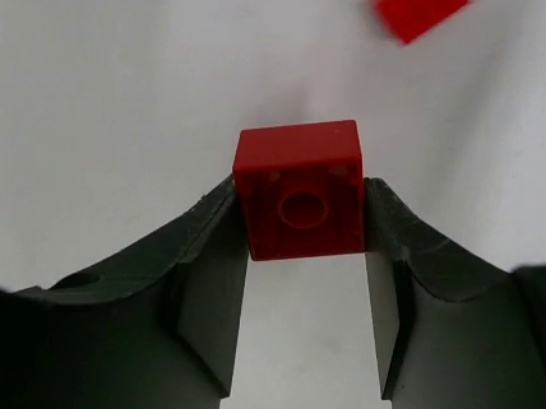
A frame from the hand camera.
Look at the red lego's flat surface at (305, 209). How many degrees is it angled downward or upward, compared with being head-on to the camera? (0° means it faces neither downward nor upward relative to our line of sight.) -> down by 36 deg
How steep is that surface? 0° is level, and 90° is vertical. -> 3 deg
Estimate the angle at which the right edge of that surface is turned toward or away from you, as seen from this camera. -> toward by 1 deg
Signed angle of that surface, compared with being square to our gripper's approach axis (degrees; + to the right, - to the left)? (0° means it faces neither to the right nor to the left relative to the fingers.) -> 1
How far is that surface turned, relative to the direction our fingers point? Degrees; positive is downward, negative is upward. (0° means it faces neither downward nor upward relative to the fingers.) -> -23
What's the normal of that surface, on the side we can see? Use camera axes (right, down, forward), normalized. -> x=-0.07, y=0.58, z=-0.81
